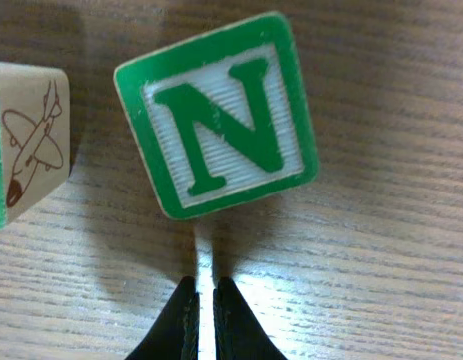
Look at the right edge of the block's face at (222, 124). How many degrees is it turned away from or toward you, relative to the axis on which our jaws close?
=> 1° toward
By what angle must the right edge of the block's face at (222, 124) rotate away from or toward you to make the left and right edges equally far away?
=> turn it 3° toward me
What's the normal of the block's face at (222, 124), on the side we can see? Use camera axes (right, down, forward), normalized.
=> x=0.07, y=0.29, z=-0.95
